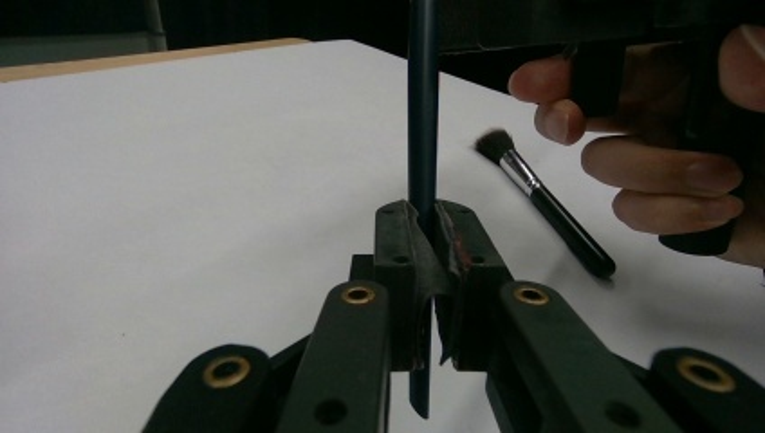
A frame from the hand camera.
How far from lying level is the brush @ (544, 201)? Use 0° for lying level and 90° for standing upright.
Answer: 2 degrees
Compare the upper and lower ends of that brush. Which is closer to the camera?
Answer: the lower end
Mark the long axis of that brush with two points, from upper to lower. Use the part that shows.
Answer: (485, 133) and (609, 276)
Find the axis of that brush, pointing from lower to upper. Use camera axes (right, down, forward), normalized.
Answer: (-0.22, -0.63, 0.75)
